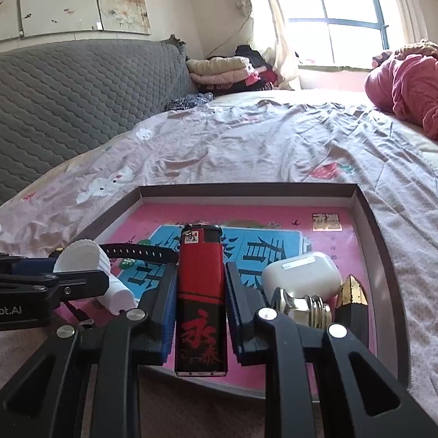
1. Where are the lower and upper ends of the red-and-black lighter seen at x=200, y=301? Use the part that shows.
x=199, y=376 and x=201, y=224
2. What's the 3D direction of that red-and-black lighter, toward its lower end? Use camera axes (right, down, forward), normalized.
[0.03, 0.80, -0.59]
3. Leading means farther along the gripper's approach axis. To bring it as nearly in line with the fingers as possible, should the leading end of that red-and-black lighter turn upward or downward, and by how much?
Turn it down by 37 degrees
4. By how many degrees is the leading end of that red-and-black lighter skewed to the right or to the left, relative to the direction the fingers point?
Right by 1 degree
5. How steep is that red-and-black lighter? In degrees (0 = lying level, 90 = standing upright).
18 degrees
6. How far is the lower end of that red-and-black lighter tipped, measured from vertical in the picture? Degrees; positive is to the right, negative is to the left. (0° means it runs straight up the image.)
-1
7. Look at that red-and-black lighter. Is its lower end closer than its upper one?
Yes
